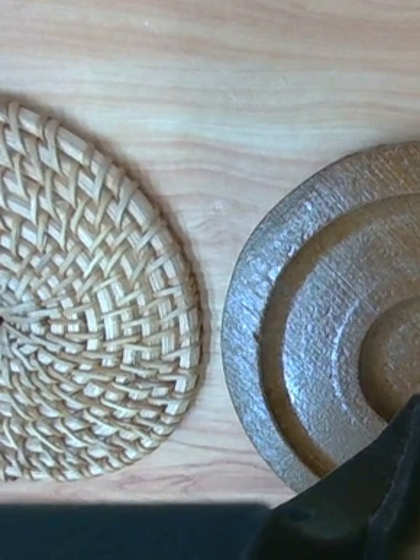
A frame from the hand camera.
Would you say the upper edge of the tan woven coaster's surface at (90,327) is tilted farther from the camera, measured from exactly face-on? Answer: Nope.
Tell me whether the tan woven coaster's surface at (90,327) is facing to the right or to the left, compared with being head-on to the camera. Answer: Left.
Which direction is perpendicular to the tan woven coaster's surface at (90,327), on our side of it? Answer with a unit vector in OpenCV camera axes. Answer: x=-0.40, y=0.28, z=-0.87
